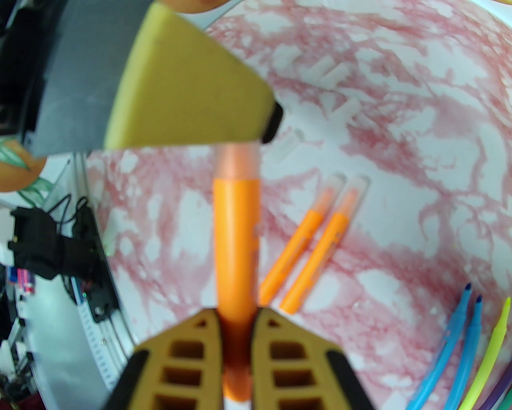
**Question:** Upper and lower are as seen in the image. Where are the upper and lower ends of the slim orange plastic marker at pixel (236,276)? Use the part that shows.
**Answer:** (236,142) and (237,403)

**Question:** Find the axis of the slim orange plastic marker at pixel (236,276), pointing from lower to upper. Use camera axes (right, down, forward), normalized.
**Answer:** (0.01, -1.00, -0.08)

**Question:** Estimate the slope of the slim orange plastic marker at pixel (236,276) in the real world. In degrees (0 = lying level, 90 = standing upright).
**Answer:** 21°

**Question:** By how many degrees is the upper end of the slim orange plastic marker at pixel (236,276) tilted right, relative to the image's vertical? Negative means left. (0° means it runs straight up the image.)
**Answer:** 0

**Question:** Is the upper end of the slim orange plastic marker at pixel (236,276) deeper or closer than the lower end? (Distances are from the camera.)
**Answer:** Closer

